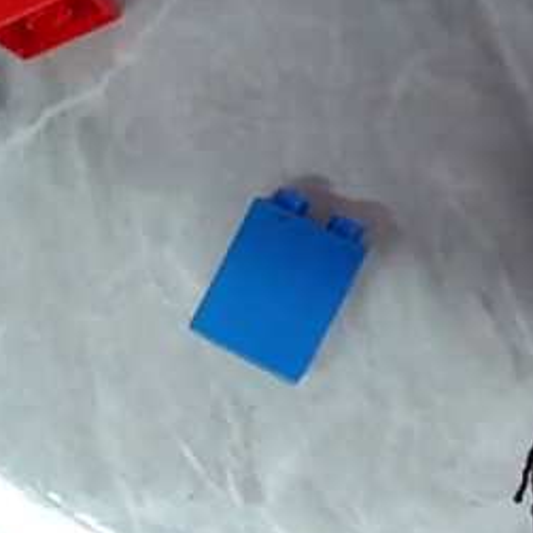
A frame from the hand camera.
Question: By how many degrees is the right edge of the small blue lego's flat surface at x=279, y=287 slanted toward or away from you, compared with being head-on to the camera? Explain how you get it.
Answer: Normal (right, down, forward): x=-0.14, y=-0.01, z=-0.99
Result: toward by 7 degrees

